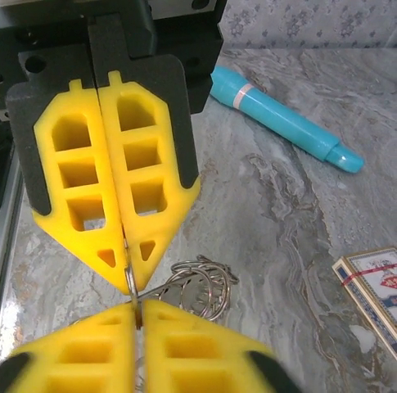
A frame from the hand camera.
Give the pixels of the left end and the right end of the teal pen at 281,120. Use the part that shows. 210,76 and 360,169
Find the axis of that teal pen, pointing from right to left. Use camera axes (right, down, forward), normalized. (-0.71, -0.63, 0.32)
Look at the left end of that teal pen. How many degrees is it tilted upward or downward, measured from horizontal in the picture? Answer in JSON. {"direction": "up", "degrees": 32}
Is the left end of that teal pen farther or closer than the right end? Farther
